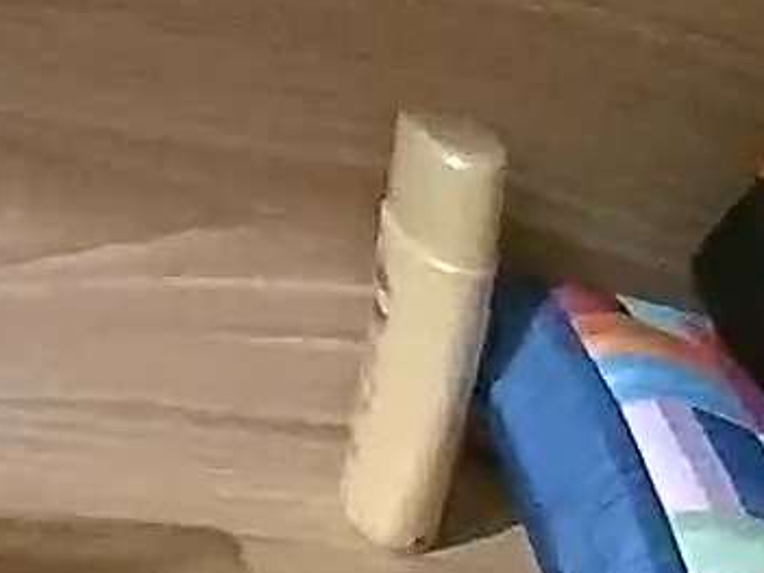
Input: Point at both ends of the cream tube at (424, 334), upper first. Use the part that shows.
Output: (453, 119) and (380, 548)
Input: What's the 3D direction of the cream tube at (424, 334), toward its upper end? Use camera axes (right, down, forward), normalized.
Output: (0.18, -0.90, -0.41)
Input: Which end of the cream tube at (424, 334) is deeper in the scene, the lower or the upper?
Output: The lower end.
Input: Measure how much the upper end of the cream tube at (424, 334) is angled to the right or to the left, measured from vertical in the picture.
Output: 10 degrees to the right.
